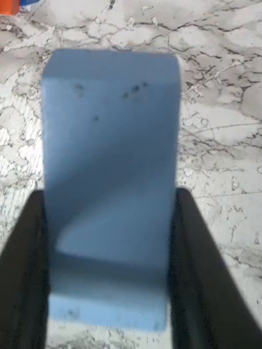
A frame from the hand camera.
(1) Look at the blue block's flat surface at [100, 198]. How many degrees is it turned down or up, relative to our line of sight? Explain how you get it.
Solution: Normal (right, down, forward): x=-0.04, y=0.56, z=-0.83
Result: Down by 37°.
